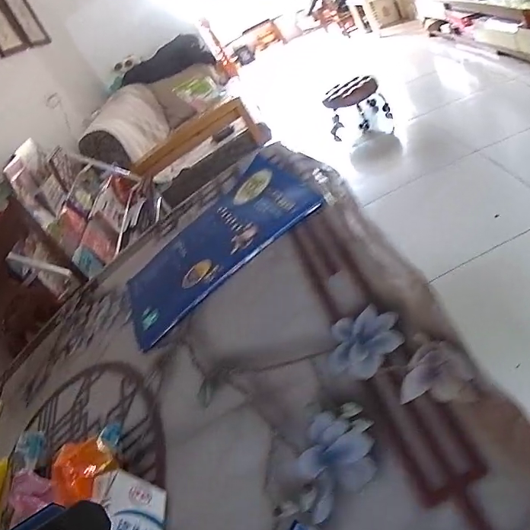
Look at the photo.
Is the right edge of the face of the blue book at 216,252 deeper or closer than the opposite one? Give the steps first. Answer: Normal (right, down, forward): x=-0.52, y=-0.67, z=-0.53
Result: closer
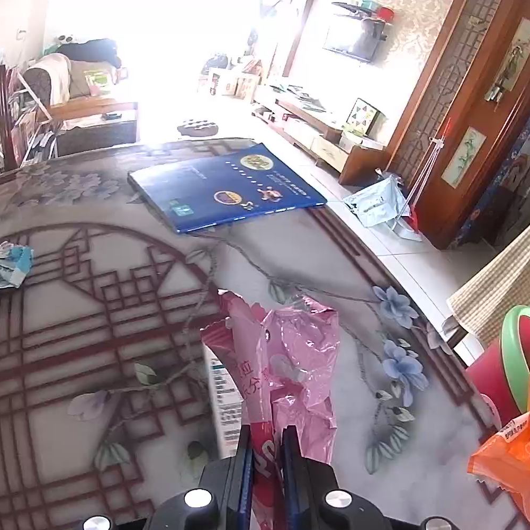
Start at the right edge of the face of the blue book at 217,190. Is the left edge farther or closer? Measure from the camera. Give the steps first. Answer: Normal (right, down, forward): x=0.23, y=-0.73, z=-0.64
Result: closer
